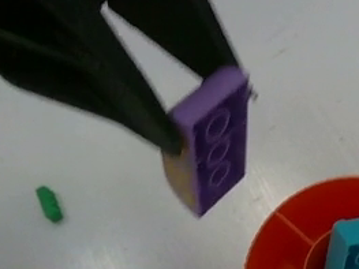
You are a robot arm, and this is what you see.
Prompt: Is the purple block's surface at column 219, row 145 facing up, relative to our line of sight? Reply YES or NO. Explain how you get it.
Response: Normal (right, down, forward): x=0.67, y=0.49, z=-0.57
Result: NO

